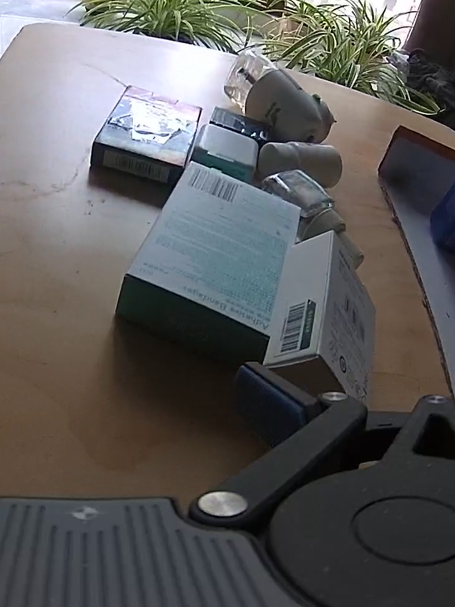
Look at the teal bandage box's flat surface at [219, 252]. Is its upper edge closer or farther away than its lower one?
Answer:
farther away
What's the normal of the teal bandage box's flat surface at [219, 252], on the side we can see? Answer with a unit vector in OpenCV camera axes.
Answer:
(0.33, -0.60, -0.73)
